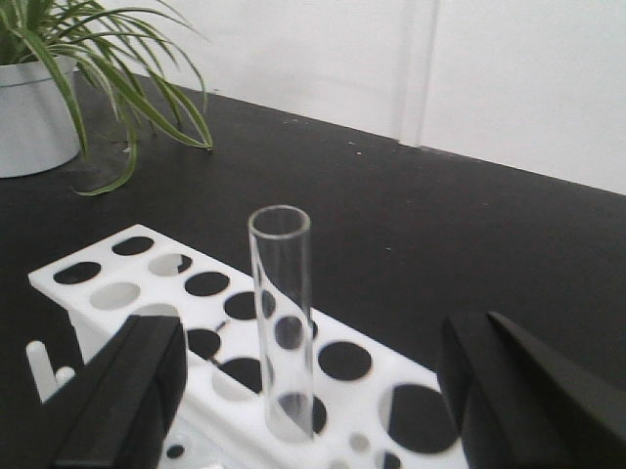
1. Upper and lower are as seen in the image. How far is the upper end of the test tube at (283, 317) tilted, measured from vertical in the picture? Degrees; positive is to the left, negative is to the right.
3
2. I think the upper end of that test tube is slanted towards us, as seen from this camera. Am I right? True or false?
true
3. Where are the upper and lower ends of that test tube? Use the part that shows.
(278, 205) and (289, 442)
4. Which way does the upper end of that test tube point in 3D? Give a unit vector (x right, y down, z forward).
(-0.01, -0.86, -0.52)
